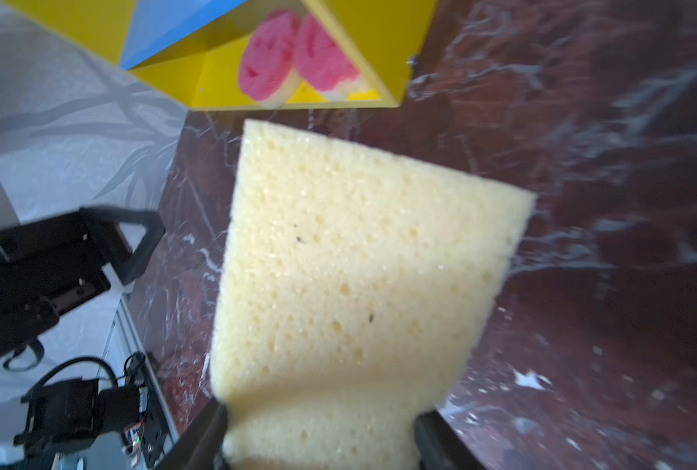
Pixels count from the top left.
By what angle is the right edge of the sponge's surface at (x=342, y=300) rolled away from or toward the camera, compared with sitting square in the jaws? Toward the camera by 4°
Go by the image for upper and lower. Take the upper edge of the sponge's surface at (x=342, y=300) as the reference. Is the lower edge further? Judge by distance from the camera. Yes
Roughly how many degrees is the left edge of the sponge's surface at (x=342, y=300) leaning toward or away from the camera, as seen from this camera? Toward the camera by 2°
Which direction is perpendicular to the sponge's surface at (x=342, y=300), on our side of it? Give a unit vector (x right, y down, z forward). [0.06, 0.18, -0.98]
